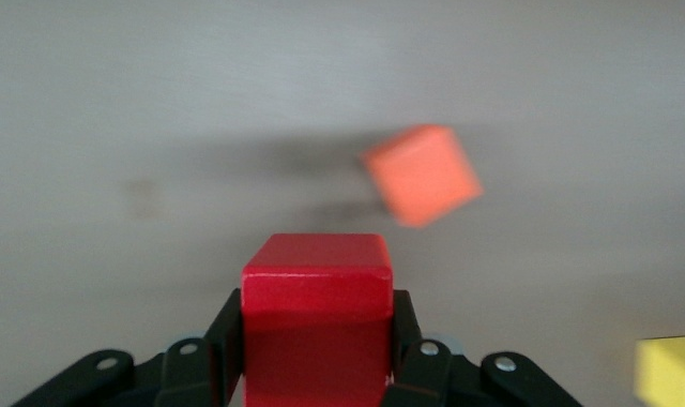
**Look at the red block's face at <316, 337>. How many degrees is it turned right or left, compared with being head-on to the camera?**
6 deg left

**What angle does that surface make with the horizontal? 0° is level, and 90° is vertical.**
8 deg

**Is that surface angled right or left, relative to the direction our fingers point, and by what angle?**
1 deg left

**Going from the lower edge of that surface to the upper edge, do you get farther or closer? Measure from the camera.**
Closer

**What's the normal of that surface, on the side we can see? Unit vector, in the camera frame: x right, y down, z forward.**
(-0.03, 0.14, -0.99)

